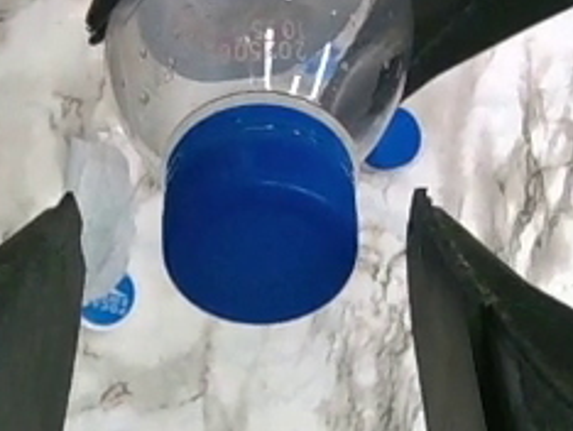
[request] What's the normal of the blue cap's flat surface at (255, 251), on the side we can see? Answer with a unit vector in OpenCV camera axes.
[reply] (0.06, 0.60, -0.80)
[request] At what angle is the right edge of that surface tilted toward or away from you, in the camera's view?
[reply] away by 2°
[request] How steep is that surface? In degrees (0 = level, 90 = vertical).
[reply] 44°
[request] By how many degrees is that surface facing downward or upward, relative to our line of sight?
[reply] down by 39°
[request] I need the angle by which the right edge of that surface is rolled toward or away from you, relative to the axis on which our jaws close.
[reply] away by 3°
